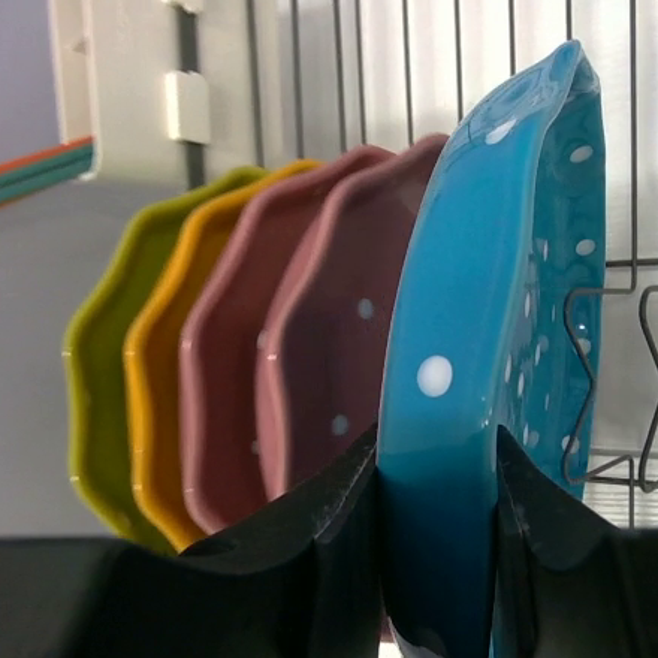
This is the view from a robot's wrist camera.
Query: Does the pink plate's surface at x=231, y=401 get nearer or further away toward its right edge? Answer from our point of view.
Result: Further away.
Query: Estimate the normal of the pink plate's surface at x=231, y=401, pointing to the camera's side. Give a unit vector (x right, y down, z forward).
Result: x=0.42, y=-0.03, z=-0.91
